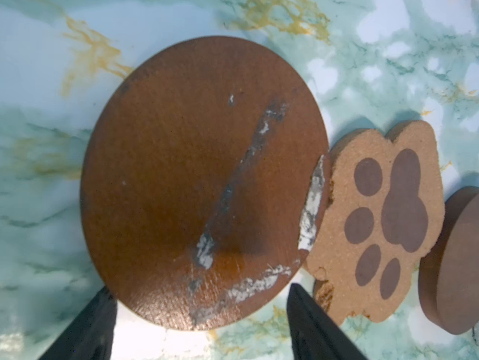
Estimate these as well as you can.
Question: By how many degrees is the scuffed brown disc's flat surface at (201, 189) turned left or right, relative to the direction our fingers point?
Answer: Right by 23 degrees

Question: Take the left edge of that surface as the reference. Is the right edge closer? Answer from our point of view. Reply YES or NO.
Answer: NO

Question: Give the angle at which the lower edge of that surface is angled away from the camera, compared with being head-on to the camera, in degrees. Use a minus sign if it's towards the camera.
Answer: 13

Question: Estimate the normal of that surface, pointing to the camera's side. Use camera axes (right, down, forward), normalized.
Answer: (0.51, 0.18, -0.84)

